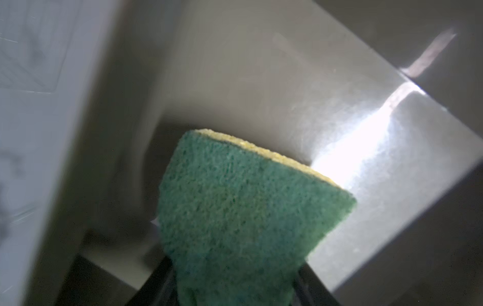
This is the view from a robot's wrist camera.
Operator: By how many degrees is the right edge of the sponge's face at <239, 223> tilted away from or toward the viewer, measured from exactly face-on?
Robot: 1 degree toward
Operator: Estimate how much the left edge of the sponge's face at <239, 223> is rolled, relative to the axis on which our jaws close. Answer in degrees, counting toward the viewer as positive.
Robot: -2
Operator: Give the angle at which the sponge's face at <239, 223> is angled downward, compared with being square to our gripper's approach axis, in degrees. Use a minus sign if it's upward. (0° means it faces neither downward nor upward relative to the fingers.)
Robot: -18
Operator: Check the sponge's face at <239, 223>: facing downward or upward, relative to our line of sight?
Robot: Down
